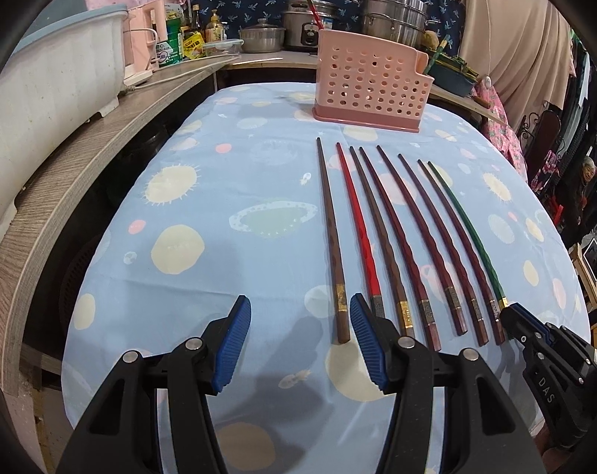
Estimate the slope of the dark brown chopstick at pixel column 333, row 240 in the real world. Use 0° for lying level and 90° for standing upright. 0°.
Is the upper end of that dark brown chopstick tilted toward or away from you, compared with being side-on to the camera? Away from me.
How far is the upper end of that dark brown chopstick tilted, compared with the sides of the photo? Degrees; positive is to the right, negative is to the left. -7
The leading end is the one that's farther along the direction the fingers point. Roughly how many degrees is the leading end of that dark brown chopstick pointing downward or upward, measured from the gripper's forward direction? Upward by 38°.
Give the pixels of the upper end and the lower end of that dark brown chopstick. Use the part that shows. column 317, row 137 and column 344, row 343
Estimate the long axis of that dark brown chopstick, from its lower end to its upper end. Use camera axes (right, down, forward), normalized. (-0.01, -0.80, 0.61)
